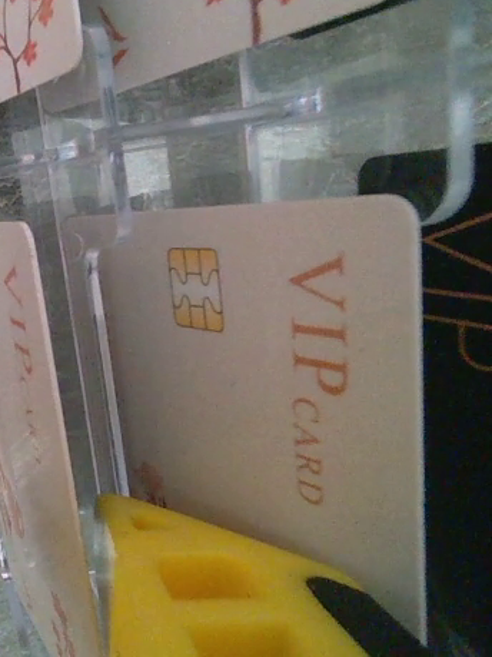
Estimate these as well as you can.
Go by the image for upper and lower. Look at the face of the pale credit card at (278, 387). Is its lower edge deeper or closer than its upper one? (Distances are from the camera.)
Deeper
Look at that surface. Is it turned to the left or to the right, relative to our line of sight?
To the left
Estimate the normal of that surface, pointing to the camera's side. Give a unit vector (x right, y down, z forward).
[-0.61, 0.29, -0.73]
